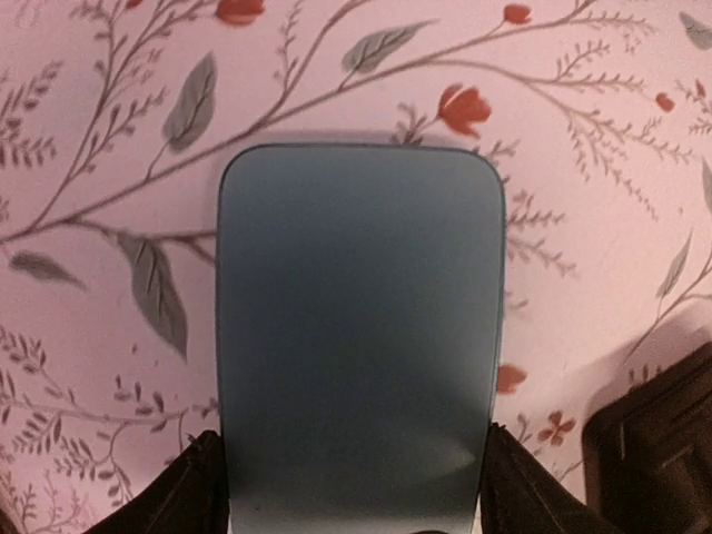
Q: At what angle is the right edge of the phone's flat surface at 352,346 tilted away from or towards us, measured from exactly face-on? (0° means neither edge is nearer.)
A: 0°
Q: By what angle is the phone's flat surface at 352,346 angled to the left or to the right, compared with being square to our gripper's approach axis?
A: 1° right
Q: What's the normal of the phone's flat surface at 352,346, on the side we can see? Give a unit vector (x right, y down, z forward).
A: (0.01, 0.01, -1.00)
